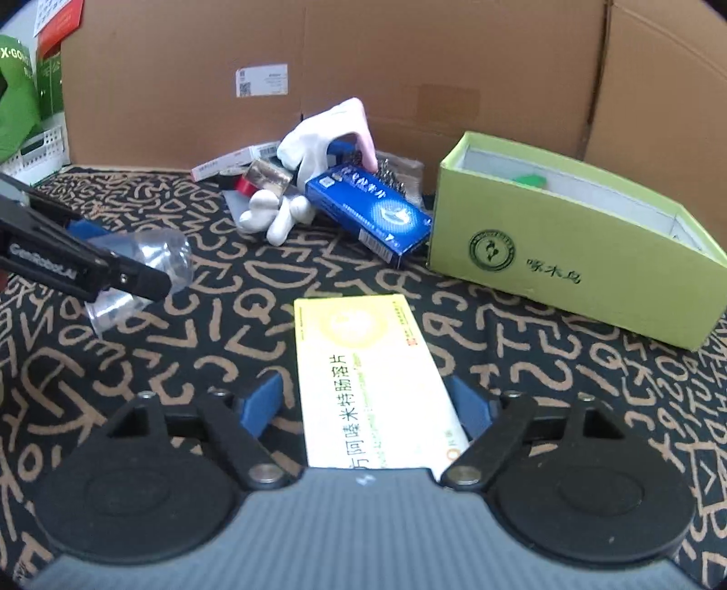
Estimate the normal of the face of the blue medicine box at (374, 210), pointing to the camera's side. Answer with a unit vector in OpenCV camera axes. x=0.17, y=-0.51, z=-0.85
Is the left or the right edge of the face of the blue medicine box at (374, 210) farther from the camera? Right.
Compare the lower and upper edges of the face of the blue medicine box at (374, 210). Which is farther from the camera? Upper.
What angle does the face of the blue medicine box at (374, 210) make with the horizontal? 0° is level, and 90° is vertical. 22 degrees.
